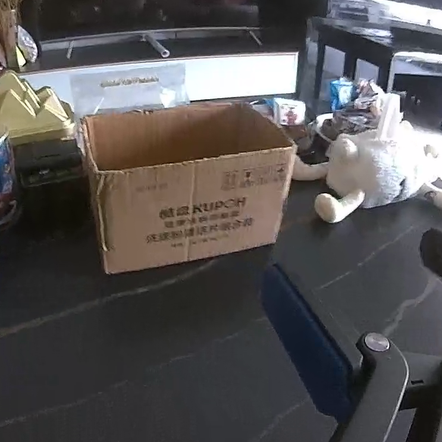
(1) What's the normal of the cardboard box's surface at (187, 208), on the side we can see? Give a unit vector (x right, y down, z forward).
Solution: [0.36, 0.63, -0.69]
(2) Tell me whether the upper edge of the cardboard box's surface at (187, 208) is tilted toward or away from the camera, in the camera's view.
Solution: toward the camera
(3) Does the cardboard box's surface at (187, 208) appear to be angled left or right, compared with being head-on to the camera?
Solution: right
